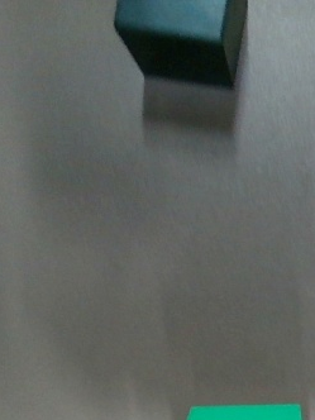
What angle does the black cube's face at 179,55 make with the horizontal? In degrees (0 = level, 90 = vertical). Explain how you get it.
Normal (right, down, forward): x=-0.15, y=0.98, z=-0.10
Up: x=-0.25, y=-0.18, z=-0.95
Result: 87 degrees
